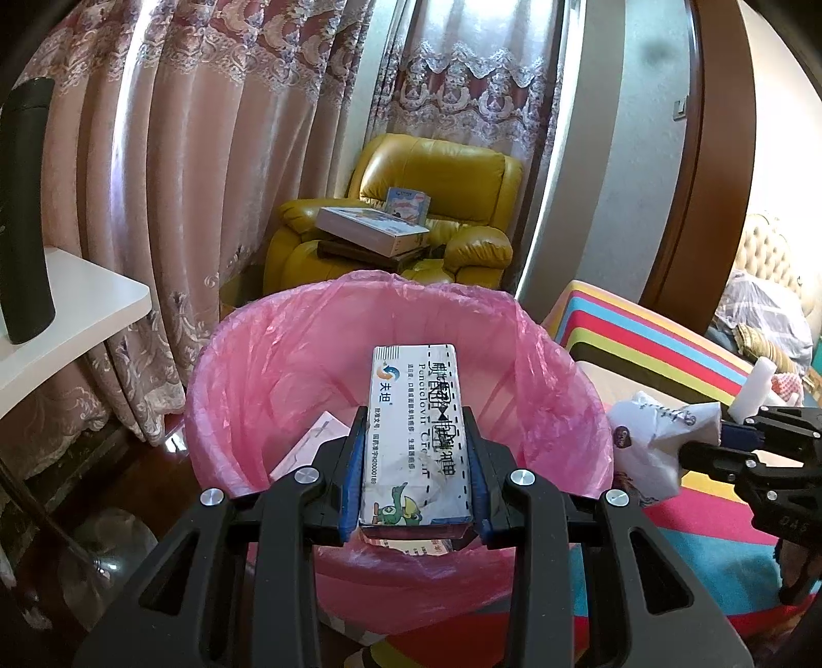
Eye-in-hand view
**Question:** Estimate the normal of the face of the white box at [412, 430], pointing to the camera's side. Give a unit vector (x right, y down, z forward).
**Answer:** [-0.01, -0.71, -0.70]

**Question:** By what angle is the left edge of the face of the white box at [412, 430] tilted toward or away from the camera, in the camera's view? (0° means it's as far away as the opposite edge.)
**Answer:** 0 degrees

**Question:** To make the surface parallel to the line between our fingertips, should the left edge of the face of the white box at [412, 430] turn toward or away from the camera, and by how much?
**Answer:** turn it 1 degree toward the camera

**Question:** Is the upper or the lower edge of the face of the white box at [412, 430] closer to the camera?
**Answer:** the lower edge

